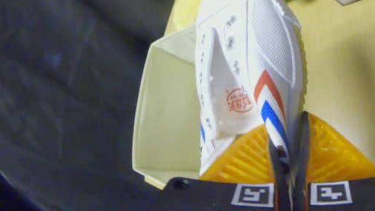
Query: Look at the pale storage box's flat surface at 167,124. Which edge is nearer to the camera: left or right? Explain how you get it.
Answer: Normal (right, down, forward): [0.60, -0.10, -0.79]
Result: the left edge
